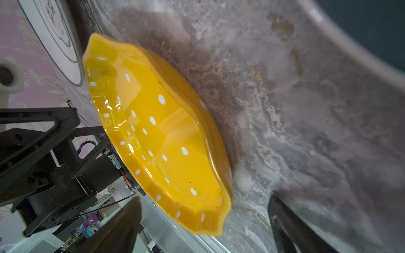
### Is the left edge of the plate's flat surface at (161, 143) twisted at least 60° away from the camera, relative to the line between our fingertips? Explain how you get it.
Normal (right, down, forward): [-0.59, 0.47, -0.66]
Line between the fingertips: [1.00, 0.00, 0.00]
Result: No.

